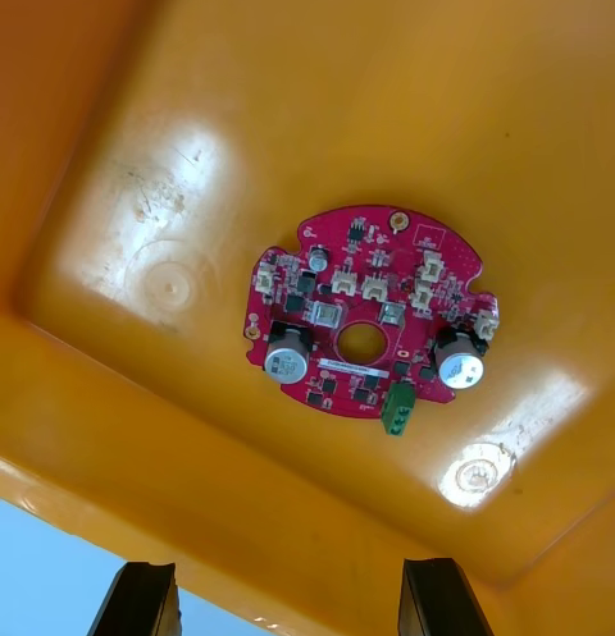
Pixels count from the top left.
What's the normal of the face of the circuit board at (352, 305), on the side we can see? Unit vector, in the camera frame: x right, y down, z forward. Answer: x=-0.07, y=0.48, z=-0.88
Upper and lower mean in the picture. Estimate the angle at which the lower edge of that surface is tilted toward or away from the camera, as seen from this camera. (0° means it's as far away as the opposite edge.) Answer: away by 27 deg
